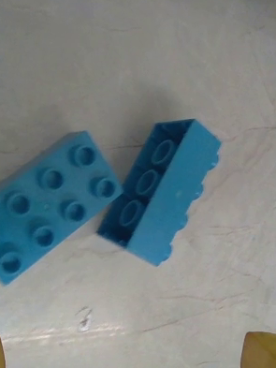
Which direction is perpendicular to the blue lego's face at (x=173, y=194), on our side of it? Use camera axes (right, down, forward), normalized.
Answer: x=0.49, y=0.07, z=-0.87
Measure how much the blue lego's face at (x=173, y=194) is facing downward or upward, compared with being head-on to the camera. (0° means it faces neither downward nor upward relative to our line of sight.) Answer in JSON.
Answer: {"direction": "down", "degrees": 7}
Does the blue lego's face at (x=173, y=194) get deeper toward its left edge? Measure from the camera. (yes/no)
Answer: no
